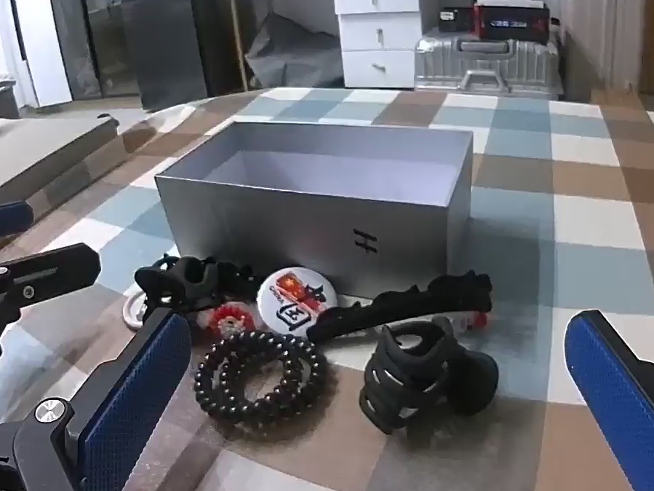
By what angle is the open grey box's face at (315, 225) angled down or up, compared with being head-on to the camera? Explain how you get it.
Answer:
Normal (right, down, forward): (-0.41, 0.54, -0.74)
Result: 34 deg down
